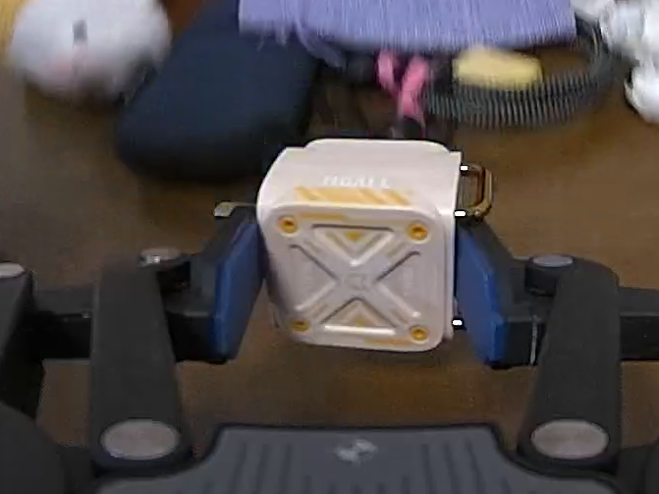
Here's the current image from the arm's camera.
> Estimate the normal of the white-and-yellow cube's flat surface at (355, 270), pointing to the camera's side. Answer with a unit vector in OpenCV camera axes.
[-0.21, 0.59, -0.78]
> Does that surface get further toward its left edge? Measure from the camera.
yes
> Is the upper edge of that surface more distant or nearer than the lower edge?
nearer
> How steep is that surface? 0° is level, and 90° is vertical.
80 degrees
